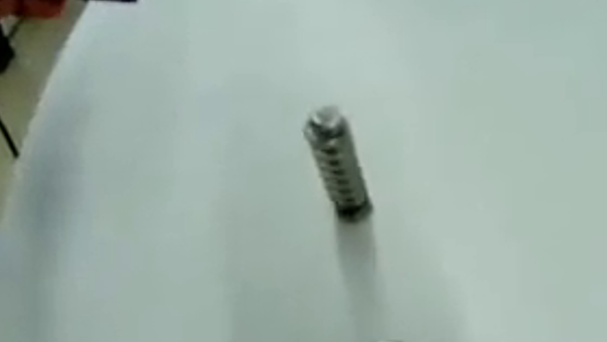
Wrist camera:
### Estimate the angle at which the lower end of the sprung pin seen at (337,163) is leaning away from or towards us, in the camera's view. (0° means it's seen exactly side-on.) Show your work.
Ends: lower (356,218); upper (319,109)
Axis, upper to lower (right, down, forward): [0.27, 0.60, 0.75]
Result: away by 51 degrees

